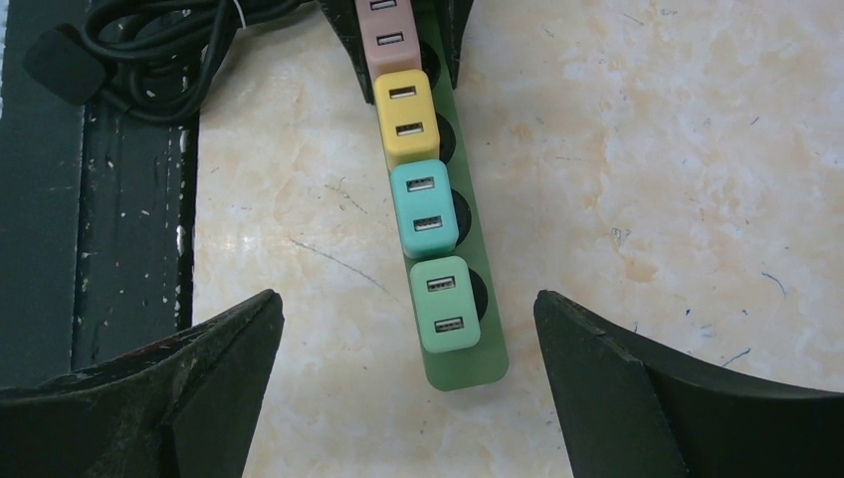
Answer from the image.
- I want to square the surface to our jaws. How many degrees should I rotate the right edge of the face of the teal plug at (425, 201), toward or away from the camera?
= Turn it away from the camera by 2°.
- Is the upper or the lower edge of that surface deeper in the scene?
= Upper.
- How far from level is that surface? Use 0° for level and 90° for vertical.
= 3°.
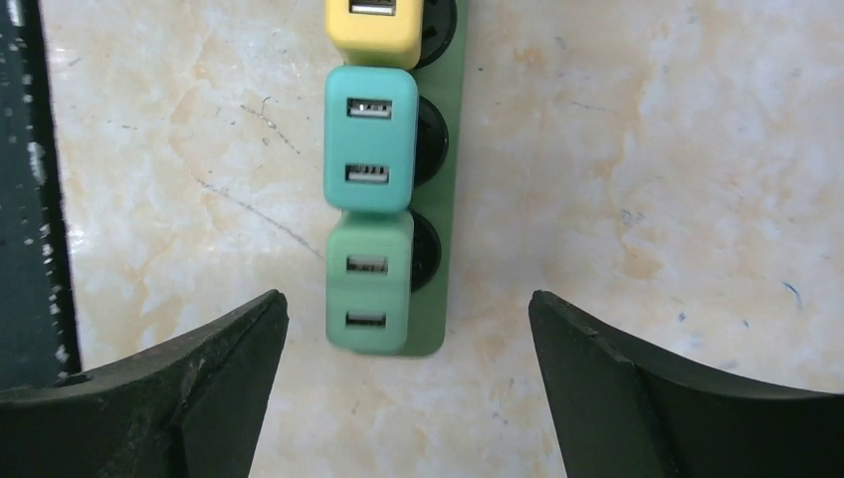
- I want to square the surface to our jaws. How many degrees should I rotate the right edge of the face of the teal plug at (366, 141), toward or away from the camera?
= Turn it toward the camera by 1°.
